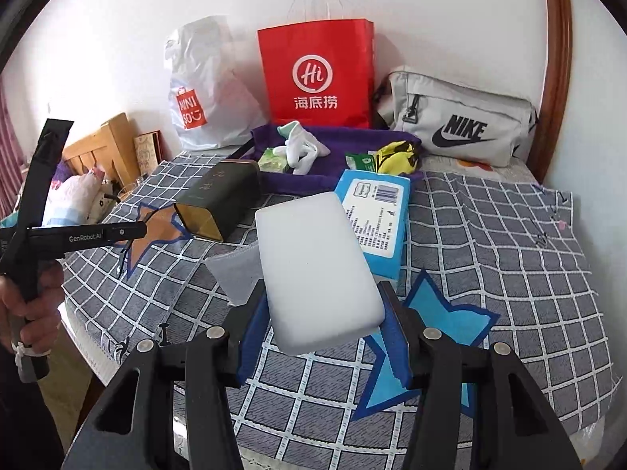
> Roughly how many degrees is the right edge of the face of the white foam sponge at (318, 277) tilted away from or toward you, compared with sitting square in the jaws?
toward by 3°
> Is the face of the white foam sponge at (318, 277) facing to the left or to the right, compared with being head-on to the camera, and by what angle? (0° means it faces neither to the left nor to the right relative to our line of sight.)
left by 4°
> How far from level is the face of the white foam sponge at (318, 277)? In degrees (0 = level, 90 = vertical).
12°
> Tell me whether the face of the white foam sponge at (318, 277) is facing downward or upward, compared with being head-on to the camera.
up
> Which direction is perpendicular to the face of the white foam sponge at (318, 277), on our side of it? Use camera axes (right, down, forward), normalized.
(-0.08, -0.53, -0.84)
